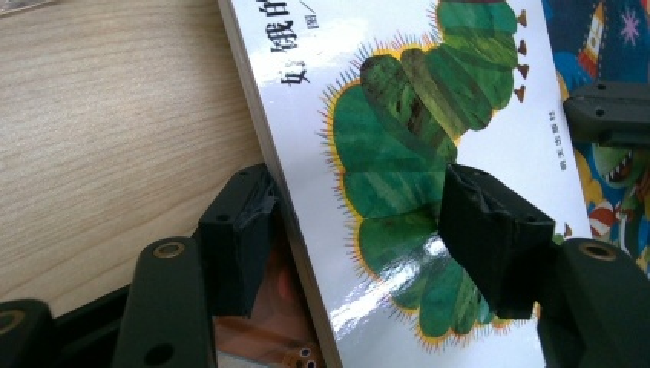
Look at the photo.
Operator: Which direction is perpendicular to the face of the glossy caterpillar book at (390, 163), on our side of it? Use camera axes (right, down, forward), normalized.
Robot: x=0.41, y=-0.06, z=-0.91
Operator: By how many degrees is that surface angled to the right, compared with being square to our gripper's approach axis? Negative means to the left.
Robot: 26
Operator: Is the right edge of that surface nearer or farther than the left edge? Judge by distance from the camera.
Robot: farther
